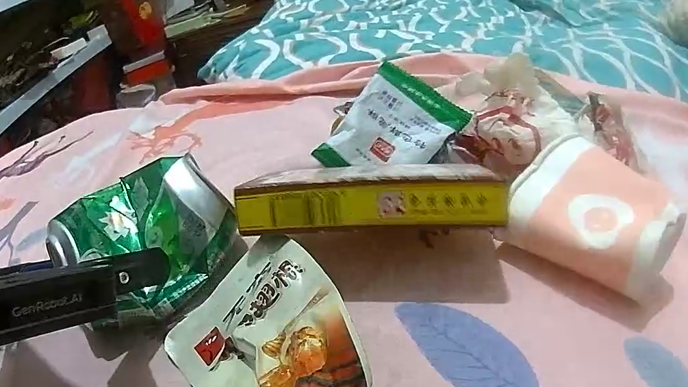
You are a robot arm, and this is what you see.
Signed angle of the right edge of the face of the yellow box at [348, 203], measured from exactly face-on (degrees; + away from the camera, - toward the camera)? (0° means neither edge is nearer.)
-7
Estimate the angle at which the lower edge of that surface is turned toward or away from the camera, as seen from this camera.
2° away.
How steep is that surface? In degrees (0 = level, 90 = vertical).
56°.
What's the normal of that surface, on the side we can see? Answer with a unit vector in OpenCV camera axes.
(-0.14, 0.01, -0.99)
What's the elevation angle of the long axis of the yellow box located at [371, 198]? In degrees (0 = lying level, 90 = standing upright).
1°.
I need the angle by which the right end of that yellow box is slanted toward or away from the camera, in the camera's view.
6° toward.
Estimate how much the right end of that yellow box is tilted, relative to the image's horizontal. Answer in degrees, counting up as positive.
1
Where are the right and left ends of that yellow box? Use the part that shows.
[507, 199] and [235, 205]
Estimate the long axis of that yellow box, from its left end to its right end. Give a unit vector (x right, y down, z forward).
(0.99, -0.04, -0.16)
